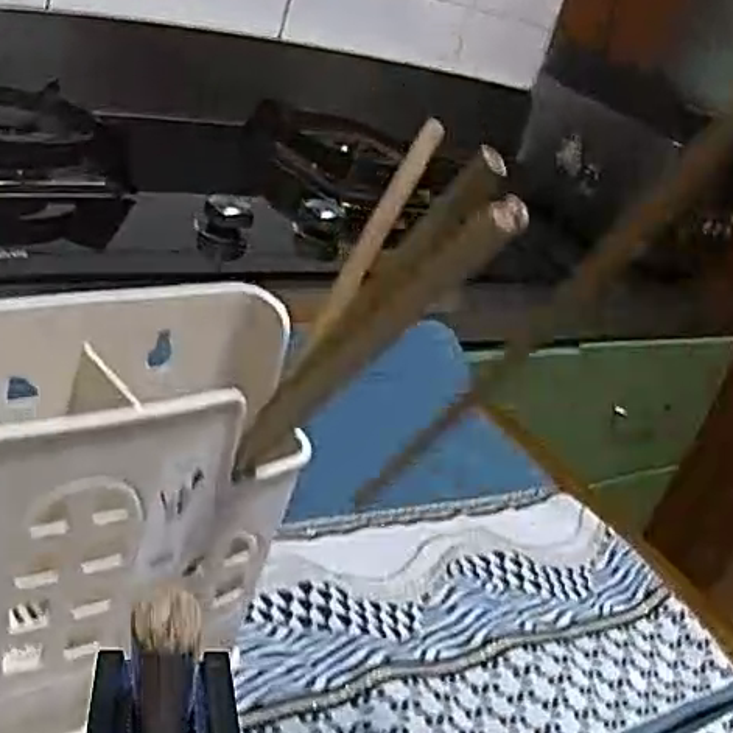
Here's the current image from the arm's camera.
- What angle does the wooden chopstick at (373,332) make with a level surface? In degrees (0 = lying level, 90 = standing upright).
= 63°.
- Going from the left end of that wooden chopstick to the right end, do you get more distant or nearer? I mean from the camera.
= Nearer.
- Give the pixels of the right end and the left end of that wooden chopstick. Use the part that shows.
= (518,198) and (226,465)
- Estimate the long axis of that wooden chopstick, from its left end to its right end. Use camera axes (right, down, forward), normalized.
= (0.58, -0.51, -0.63)
